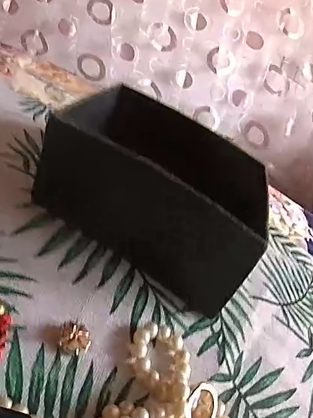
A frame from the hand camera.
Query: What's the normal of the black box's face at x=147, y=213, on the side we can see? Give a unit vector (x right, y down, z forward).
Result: [-0.27, 0.41, -0.87]
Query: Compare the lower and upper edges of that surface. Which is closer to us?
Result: The upper edge.
